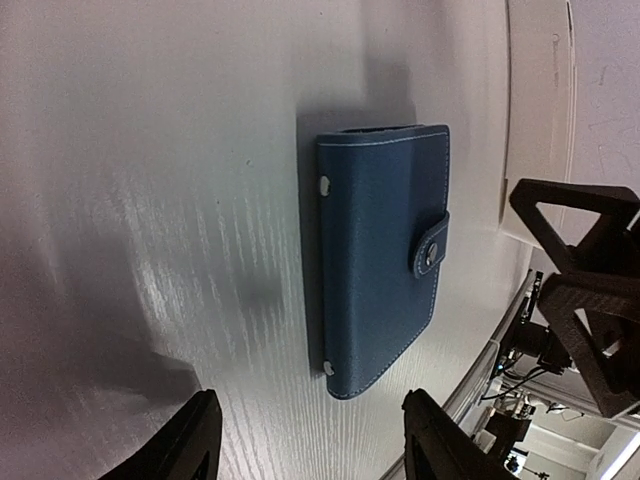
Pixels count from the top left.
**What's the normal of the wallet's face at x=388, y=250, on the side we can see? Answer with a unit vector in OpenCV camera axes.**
[0.69, 0.26, -0.68]

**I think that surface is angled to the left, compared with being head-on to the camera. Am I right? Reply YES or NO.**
NO

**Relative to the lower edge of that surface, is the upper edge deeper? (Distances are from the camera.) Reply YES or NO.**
NO

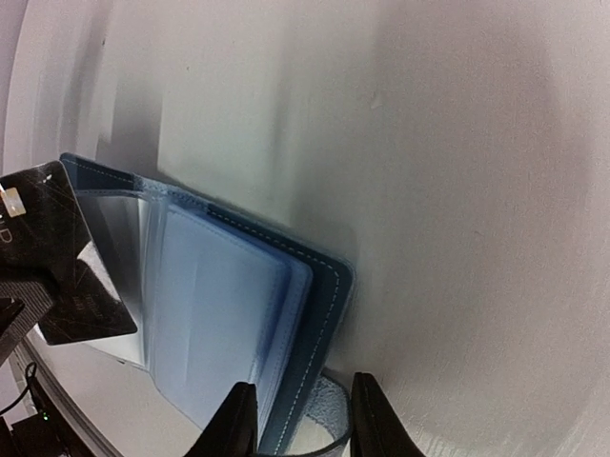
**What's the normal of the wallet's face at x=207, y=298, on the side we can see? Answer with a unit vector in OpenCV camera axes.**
[-0.50, 0.09, -0.86]

